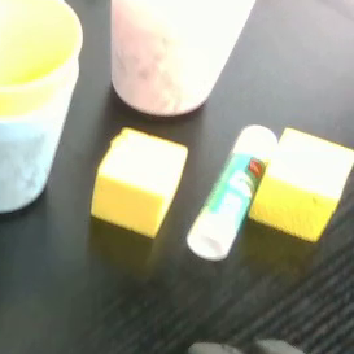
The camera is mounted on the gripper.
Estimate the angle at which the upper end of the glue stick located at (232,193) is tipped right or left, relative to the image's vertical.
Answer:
25° right
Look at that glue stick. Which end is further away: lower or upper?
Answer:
upper
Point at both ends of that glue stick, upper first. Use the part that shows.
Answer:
(263,126) and (202,257)
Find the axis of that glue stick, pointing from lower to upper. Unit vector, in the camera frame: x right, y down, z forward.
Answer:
[0.34, -0.69, 0.64]
